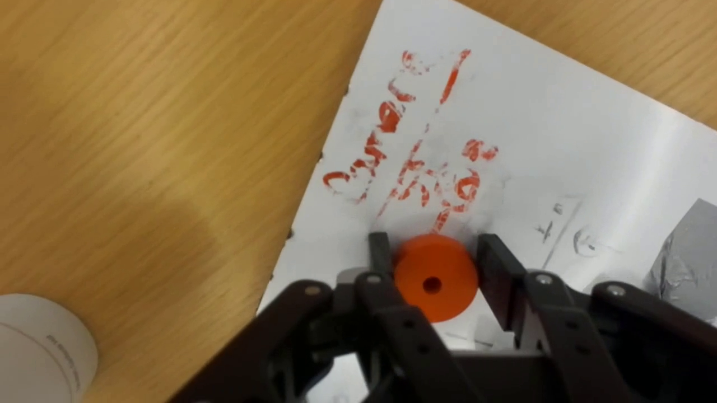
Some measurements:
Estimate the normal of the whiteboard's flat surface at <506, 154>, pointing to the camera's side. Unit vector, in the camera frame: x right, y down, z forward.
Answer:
[0.03, 0.28, -0.96]
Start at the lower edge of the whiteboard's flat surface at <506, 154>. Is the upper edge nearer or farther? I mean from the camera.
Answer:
Nearer
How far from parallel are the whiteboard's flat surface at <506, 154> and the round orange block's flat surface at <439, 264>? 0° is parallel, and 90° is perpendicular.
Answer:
5°
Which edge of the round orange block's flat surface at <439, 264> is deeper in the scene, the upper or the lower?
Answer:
Lower
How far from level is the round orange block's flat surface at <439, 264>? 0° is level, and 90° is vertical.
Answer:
5°
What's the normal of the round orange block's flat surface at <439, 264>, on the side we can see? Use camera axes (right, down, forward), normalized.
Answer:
[-0.02, 0.21, -0.98]
